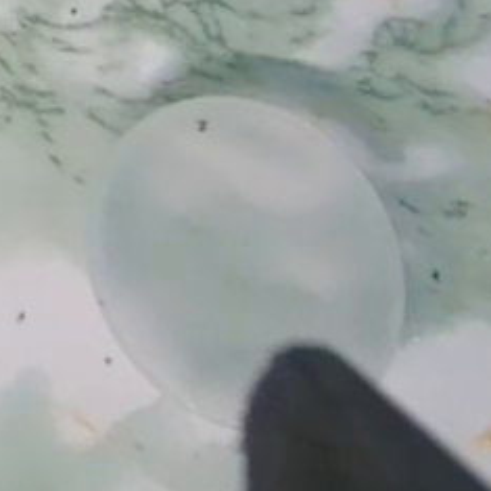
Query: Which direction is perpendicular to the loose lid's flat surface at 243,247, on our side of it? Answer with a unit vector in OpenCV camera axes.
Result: [-0.04, -0.03, -1.00]
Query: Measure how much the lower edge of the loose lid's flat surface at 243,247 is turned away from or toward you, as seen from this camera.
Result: 1° toward
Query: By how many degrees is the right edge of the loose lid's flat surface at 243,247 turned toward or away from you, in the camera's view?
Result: 3° toward
